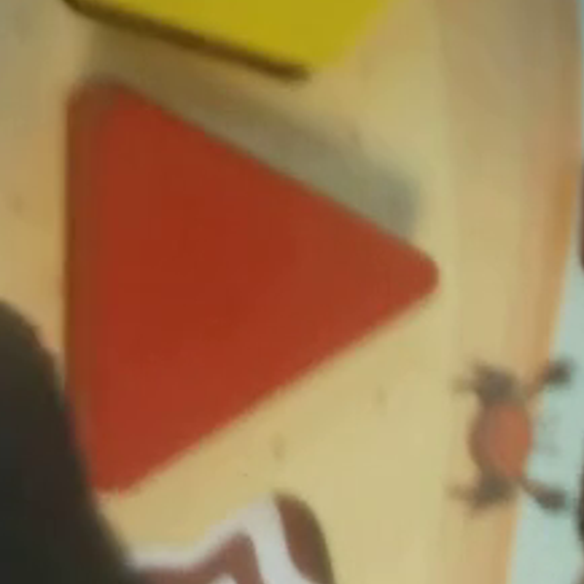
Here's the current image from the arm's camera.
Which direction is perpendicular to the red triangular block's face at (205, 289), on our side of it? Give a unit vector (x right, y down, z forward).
x=0.38, y=0.17, z=-0.91
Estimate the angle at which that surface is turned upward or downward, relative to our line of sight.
11 degrees down
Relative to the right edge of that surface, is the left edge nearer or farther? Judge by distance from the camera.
Nearer
